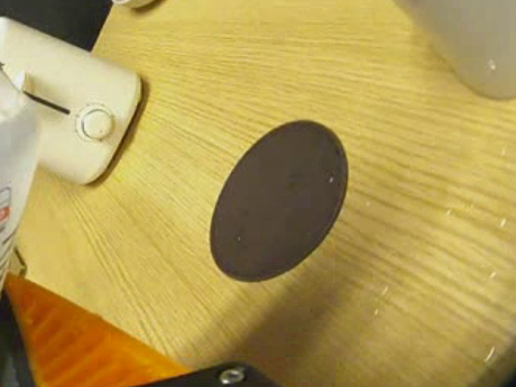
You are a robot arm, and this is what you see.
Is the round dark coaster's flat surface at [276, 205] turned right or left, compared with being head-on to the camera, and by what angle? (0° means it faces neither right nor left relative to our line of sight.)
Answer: 40 degrees left
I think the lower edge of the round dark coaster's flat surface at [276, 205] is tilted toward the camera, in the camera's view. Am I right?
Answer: yes
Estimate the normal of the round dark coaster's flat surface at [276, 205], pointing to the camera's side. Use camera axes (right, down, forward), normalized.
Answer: [-0.63, -0.37, -0.68]
